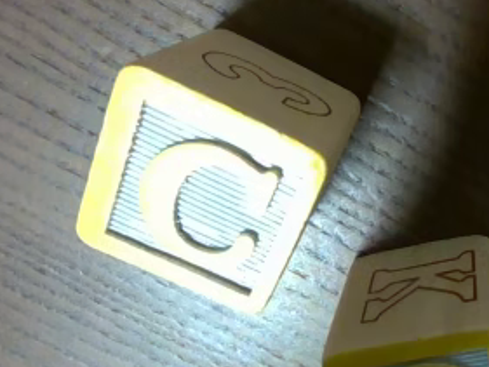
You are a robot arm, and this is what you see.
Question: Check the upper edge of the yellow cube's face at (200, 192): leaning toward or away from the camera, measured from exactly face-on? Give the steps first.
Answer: Normal (right, down, forward): [-0.30, 0.39, -0.87]
Result: toward

